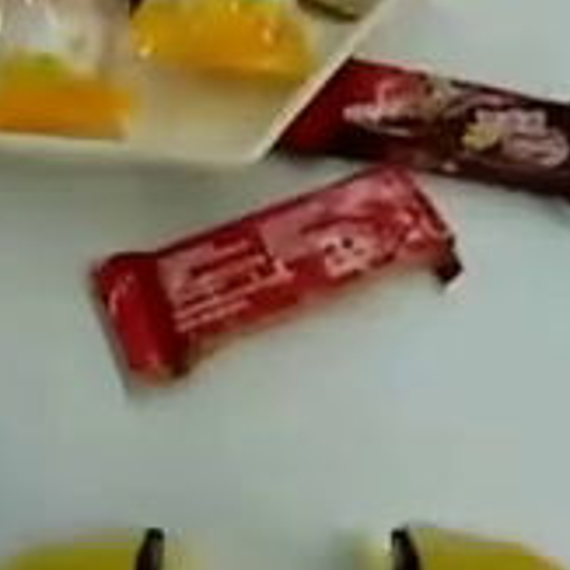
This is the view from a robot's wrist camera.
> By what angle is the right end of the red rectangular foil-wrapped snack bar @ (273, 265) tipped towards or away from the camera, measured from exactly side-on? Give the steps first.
Ends: right (436, 194); left (110, 335)
Axis, left to right (right, down, forward): (0.90, -0.40, 0.16)
Result: 10° away from the camera.
